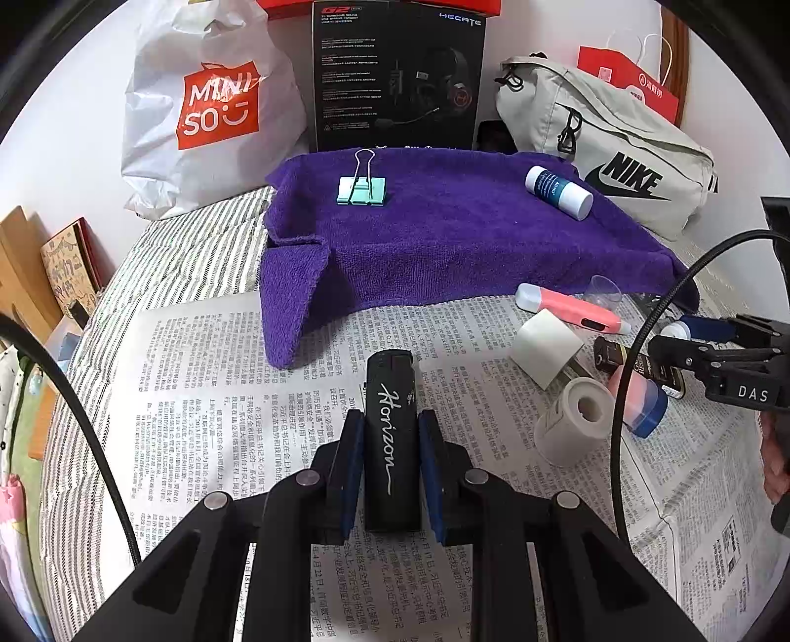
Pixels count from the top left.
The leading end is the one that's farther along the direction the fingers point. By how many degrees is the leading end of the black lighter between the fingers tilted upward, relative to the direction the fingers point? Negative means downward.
42
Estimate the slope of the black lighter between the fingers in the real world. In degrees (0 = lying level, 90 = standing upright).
7°.
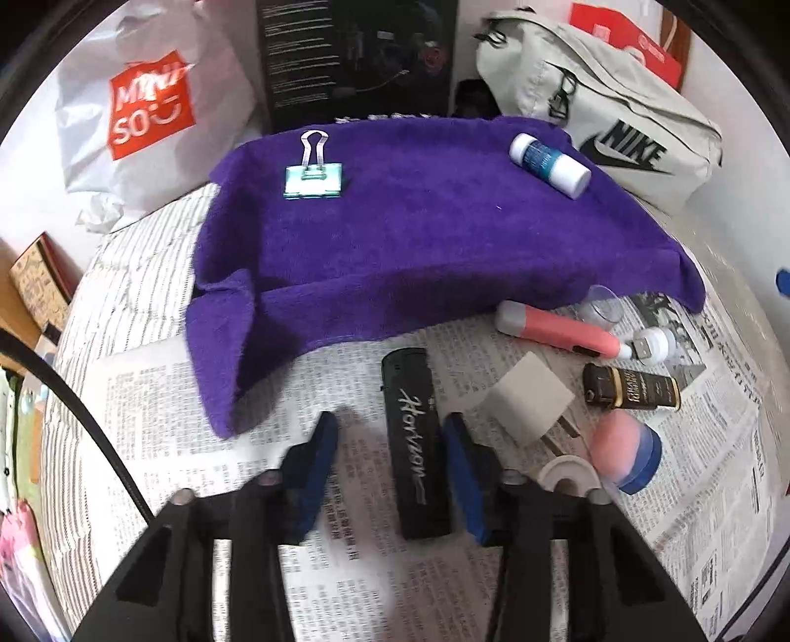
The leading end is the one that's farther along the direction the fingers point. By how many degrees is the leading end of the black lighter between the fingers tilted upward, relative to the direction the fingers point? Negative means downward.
45
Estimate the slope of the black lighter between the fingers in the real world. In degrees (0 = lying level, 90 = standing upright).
1°.
